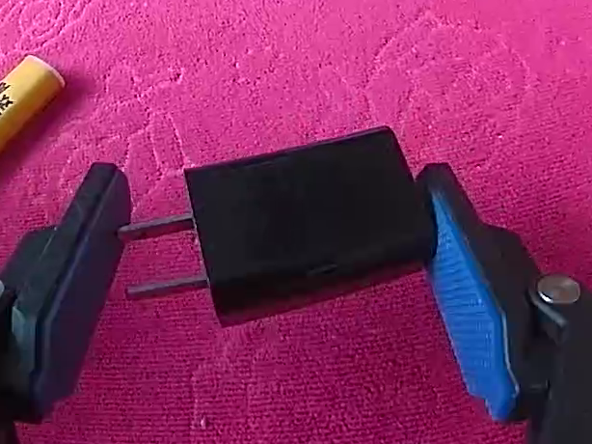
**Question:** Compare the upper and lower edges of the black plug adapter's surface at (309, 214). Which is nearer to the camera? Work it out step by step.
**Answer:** Normal (right, down, forward): x=0.04, y=-0.35, z=-0.94
Result: Lower.

